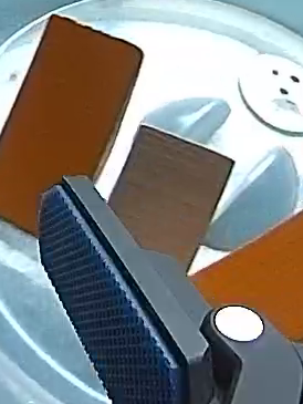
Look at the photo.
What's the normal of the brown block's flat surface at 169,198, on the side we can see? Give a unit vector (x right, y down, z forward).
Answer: [0.13, 0.09, -0.99]
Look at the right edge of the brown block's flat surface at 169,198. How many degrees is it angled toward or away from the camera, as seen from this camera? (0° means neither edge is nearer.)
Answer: 9 deg away from the camera.
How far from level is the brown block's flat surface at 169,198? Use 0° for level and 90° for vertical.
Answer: 40 deg.
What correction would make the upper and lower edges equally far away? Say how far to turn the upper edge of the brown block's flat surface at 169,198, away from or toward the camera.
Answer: Turn it 5 deg away from the camera.
